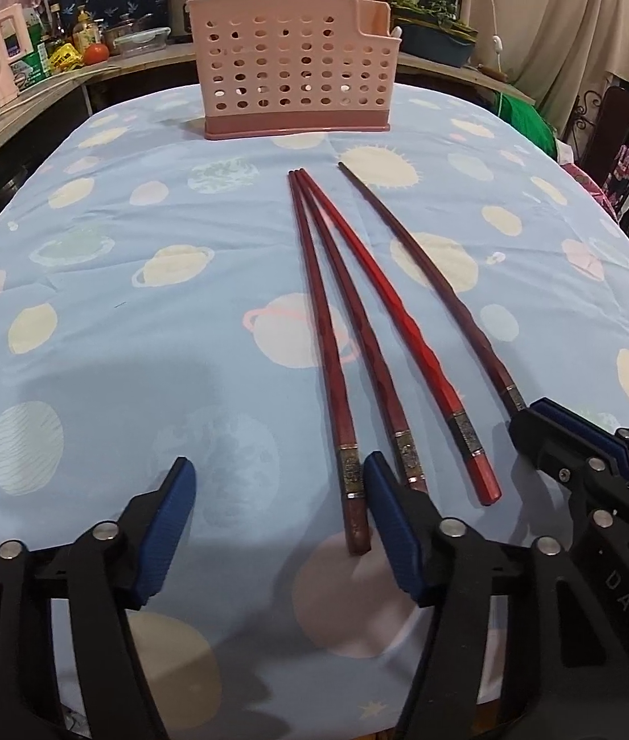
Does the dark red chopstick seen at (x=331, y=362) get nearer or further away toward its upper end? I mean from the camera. Further away.
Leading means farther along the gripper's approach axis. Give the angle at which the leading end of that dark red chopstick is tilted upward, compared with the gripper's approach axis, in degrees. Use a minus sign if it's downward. 44
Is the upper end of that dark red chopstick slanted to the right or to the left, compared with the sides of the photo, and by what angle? Left by 10 deg.
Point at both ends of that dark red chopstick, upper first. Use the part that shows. (x=290, y=172) and (x=360, y=554)
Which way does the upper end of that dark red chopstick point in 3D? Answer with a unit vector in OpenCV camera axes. [-0.13, -0.86, 0.49]
